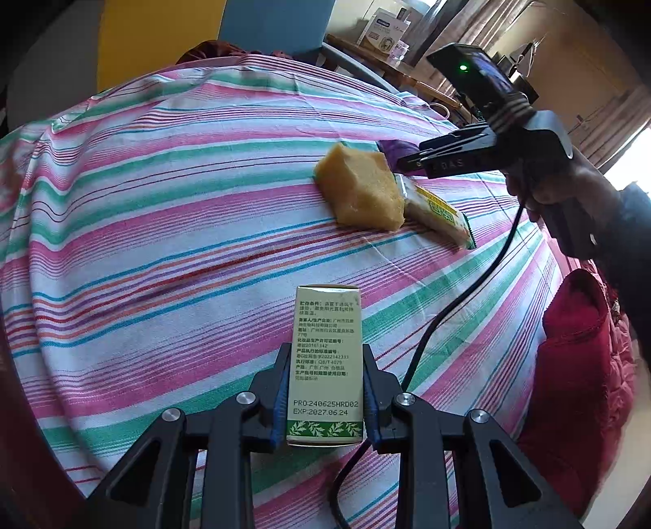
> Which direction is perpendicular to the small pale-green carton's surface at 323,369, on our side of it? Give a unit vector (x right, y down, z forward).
(0.03, -0.59, -0.81)
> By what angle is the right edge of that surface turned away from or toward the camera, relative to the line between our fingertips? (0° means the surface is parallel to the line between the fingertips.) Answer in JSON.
{"direction": "away", "degrees": 1}
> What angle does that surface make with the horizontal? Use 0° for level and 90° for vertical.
20°
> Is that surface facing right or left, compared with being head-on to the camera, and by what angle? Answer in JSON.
{"direction": "right", "degrees": 2}
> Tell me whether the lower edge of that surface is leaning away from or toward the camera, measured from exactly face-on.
Toward
